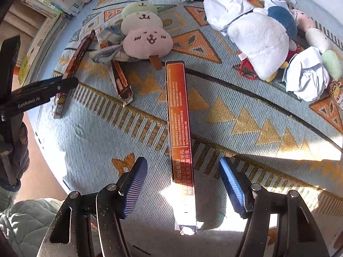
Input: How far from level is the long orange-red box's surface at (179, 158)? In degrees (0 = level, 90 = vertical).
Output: 3 degrees
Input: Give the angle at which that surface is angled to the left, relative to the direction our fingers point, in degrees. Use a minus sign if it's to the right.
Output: 10
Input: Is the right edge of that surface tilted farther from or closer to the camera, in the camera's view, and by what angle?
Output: 10 degrees closer
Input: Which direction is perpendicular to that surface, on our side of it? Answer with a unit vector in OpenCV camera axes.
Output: x=-0.23, y=-0.08, z=-0.97
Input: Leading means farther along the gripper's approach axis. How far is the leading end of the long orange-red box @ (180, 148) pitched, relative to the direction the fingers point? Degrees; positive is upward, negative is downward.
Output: 68
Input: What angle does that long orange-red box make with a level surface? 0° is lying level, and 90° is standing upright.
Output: 0 degrees
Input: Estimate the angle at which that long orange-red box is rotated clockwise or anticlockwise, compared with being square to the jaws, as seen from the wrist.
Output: 5 degrees anticlockwise
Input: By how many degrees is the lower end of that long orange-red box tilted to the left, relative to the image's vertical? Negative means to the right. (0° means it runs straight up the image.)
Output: -5
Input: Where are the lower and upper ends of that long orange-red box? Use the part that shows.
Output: (187, 234) and (173, 60)
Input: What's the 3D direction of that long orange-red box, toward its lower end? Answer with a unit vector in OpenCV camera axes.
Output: x=0.07, y=0.99, z=-0.09
